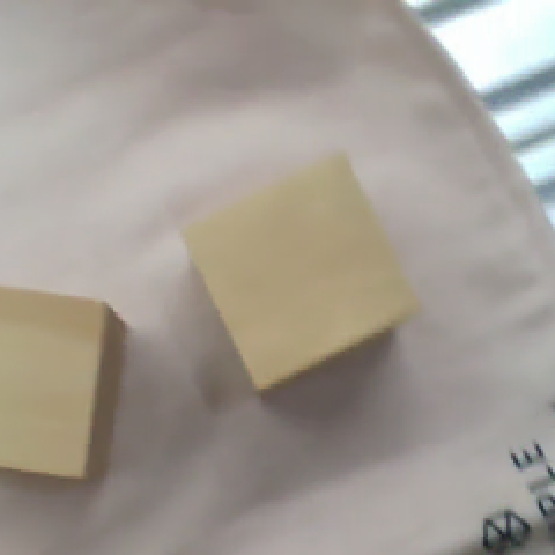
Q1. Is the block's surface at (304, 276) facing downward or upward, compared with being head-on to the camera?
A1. Up

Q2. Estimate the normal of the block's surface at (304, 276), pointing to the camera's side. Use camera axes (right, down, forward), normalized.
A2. [0.02, -0.15, -0.99]

